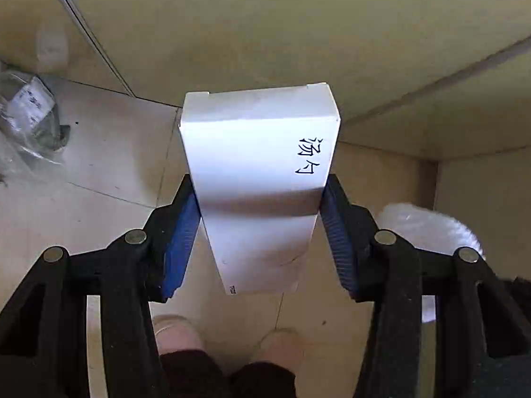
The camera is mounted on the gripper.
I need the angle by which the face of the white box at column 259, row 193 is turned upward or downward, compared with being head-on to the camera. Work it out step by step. Normal (right, down, forward): (0.07, 0.77, -0.63)
Result: Down by 50 deg
